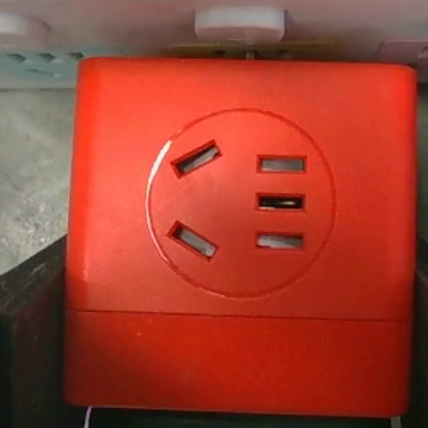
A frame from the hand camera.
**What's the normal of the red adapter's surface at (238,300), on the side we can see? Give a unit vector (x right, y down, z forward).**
x=-0.12, y=0.00, z=-0.99

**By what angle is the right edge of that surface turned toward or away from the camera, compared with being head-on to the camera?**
5 degrees toward.

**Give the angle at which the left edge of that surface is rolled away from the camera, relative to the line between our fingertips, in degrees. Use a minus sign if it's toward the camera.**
2

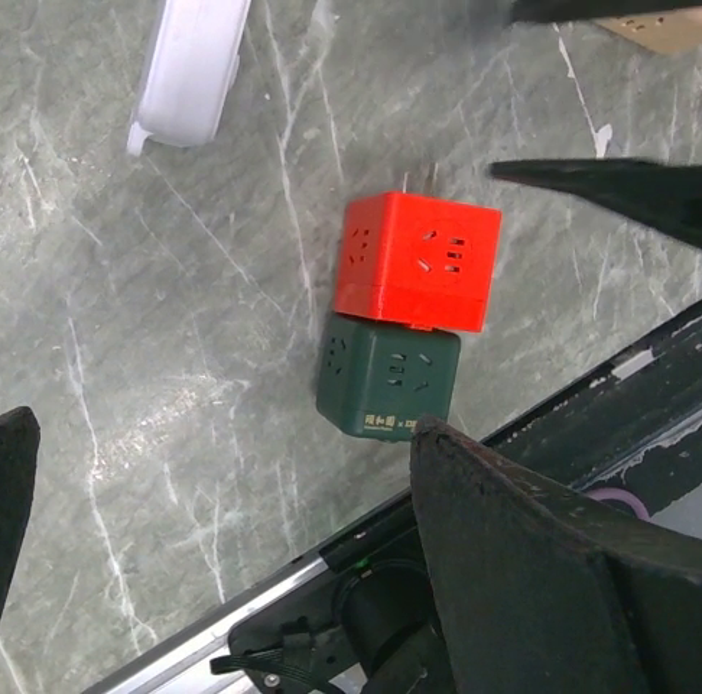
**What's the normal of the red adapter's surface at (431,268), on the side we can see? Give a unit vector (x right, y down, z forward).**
x=0.35, y=0.15, z=-0.92

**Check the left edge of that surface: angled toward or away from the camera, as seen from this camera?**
Toward.

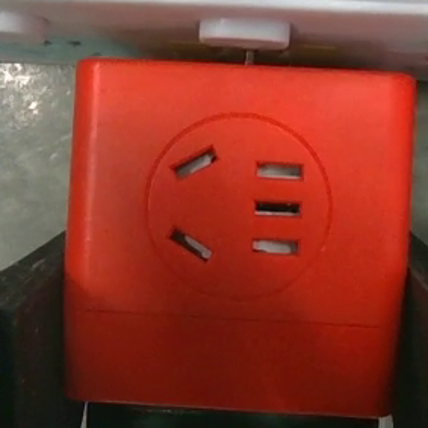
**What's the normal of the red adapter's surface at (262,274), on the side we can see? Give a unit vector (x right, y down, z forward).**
x=-0.09, y=0.12, z=-0.99

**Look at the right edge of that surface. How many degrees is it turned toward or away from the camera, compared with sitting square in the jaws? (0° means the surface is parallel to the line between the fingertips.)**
0 degrees.

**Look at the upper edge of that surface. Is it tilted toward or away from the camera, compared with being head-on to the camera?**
Toward.

